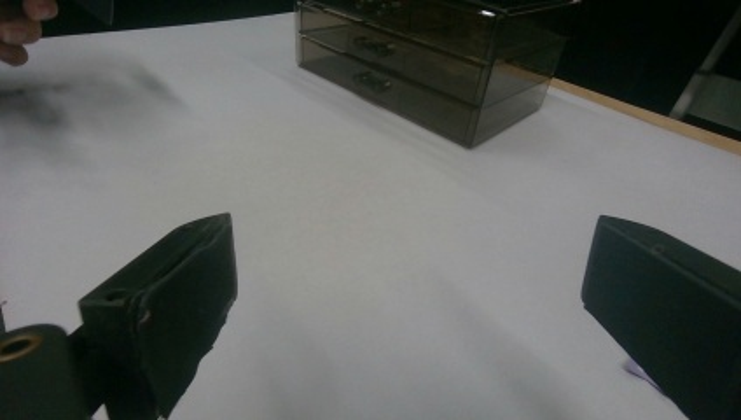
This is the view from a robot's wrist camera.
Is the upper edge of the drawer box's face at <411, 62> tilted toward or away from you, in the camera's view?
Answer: toward me
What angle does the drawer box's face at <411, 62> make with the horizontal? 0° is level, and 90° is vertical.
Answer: 87 deg
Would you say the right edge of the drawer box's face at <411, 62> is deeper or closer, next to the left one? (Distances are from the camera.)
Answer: closer
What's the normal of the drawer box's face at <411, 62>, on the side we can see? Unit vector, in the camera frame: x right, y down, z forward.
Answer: (-0.71, 0.38, -0.60)
